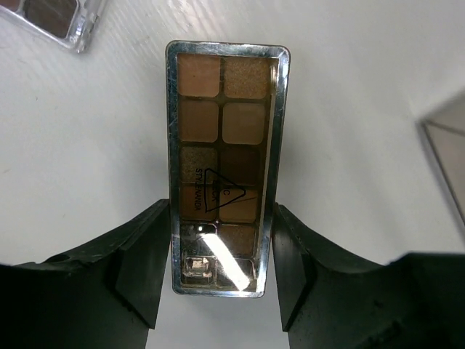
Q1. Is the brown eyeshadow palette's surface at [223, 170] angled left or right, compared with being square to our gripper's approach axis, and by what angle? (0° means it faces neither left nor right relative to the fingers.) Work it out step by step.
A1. Normal (right, down, forward): (0.00, 0.32, -0.95)
Fingers: (0.01, -0.77, 0.64)
Result: Right by 1 degree

